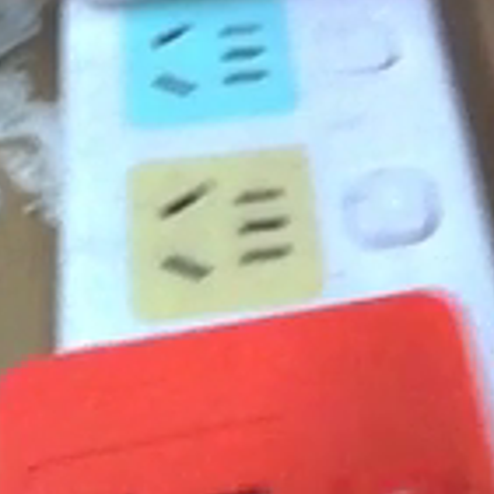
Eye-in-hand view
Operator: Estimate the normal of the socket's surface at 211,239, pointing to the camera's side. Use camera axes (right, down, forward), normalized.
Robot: [-0.01, -0.54, -0.84]
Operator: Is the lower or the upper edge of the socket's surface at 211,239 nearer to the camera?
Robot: lower
